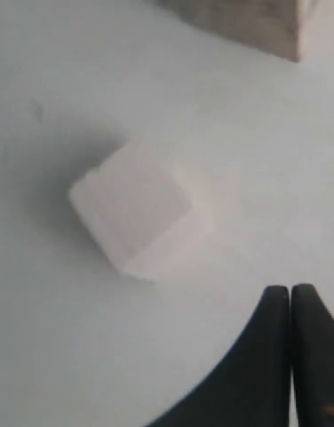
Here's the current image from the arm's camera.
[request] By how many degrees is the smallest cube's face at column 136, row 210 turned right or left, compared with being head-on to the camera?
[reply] left by 23°
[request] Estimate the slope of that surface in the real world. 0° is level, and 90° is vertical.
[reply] 1°
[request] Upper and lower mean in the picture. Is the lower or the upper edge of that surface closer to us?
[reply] lower
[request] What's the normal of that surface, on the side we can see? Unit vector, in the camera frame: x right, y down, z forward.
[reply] [-0.33, -0.18, -0.92]
